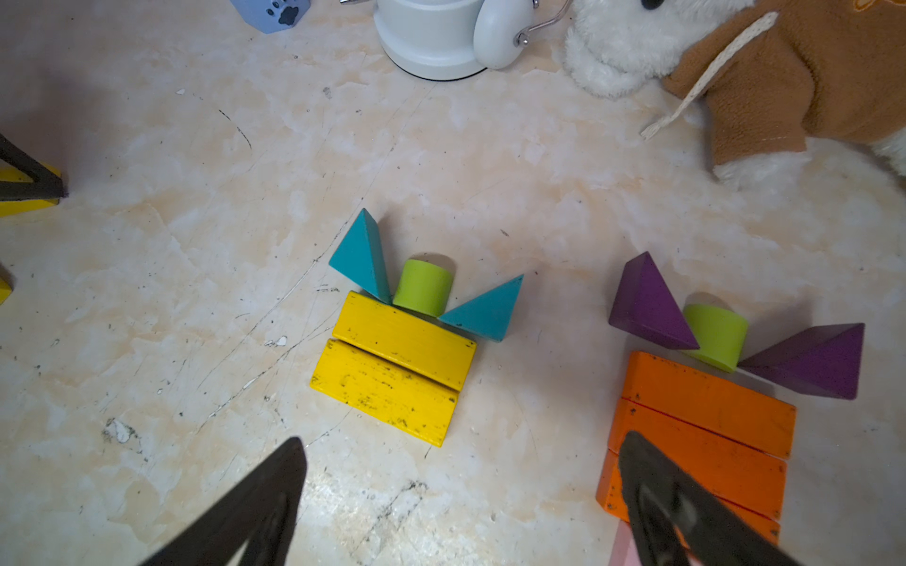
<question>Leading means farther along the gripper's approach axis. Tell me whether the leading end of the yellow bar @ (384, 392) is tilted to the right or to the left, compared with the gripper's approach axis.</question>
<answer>to the left</answer>
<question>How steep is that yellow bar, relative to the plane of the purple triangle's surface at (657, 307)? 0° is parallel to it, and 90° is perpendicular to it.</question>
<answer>0 degrees</answer>
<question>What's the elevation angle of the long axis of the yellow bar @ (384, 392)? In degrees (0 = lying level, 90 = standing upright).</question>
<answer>0 degrees</answer>
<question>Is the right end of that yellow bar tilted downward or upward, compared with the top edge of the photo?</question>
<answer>downward</answer>
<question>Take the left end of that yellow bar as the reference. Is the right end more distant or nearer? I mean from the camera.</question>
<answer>nearer</answer>
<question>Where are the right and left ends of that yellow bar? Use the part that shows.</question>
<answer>(449, 424) and (317, 359)</answer>
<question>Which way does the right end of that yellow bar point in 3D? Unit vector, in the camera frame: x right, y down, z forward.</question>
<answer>[0.92, 0.37, -0.13]</answer>
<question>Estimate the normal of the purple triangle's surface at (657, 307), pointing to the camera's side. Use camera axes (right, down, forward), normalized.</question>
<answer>[-0.06, -0.18, -0.98]</answer>
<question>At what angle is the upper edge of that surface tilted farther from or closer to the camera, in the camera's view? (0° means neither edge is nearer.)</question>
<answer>8 degrees farther from the camera</answer>
